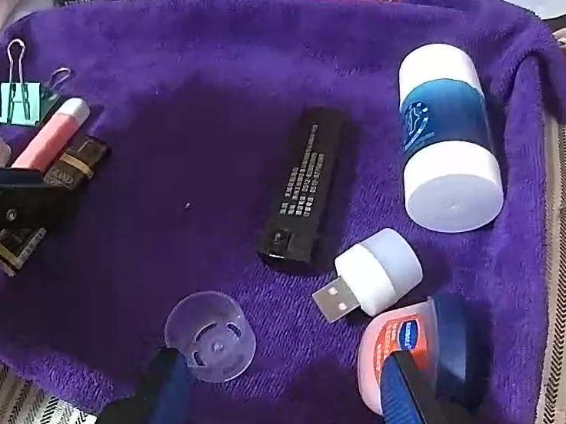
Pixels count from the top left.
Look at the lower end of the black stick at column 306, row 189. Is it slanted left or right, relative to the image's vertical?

left

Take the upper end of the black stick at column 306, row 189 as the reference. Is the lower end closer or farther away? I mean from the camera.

closer

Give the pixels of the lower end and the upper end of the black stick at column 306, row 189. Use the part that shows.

column 286, row 270 and column 326, row 108

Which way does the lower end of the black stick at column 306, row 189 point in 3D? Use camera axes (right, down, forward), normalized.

x=-0.22, y=0.81, z=-0.54

